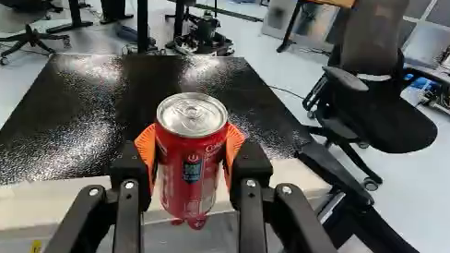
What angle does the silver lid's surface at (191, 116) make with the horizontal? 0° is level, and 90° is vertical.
8 degrees
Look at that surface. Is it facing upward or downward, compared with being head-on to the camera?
up
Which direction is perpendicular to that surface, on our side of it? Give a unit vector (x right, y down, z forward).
[0.14, -0.67, -0.73]
